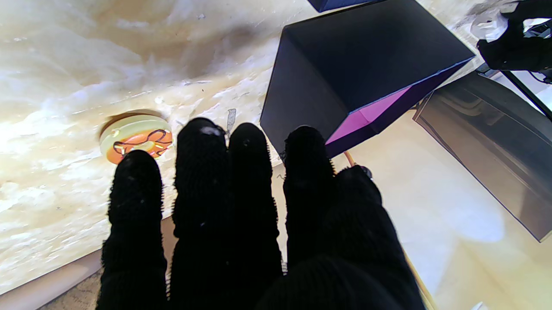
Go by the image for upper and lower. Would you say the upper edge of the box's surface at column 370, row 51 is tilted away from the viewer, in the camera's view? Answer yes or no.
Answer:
Yes
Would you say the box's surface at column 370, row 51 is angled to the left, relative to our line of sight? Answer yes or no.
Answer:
No
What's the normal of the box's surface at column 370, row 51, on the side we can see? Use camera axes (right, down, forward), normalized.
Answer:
(0.15, -0.41, -0.90)
